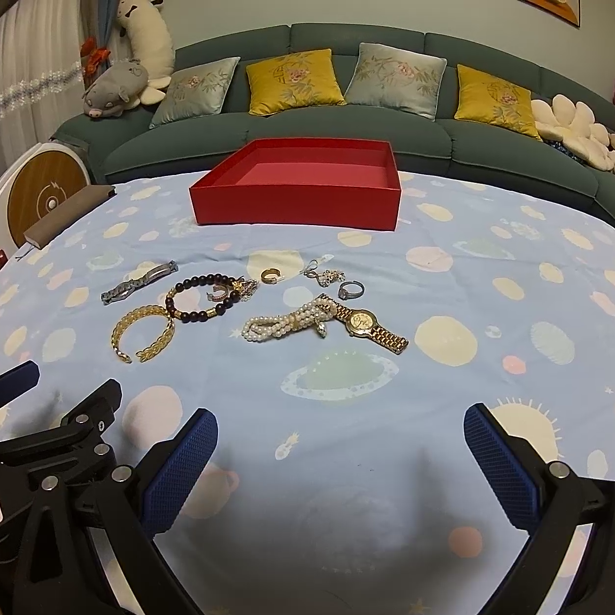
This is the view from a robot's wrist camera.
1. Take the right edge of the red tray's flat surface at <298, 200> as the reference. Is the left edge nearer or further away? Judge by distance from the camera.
further away
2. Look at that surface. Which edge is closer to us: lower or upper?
upper
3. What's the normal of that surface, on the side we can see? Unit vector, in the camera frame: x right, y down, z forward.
x=-0.17, y=0.69, z=-0.70
